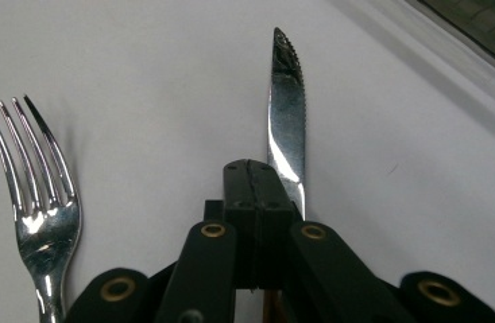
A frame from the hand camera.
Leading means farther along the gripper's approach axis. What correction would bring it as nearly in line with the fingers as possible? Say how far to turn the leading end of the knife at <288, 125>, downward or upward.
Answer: Turn it down by 52 deg.
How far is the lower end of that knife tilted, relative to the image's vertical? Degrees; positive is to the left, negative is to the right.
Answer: -3
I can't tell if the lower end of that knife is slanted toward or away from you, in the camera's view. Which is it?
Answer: Toward.
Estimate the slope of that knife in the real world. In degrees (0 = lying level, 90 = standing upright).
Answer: 0 deg.
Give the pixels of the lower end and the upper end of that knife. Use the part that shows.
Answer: <293, 217> and <281, 27>
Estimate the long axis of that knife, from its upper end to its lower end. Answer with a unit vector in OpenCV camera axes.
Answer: (0.00, 0.94, -0.35)
